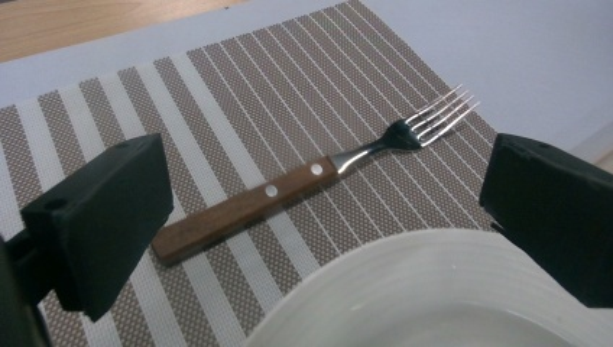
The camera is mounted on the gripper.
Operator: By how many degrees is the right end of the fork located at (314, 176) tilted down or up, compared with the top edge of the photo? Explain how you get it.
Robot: Ends: right (476, 101); left (154, 249)
Result: up by 25 deg
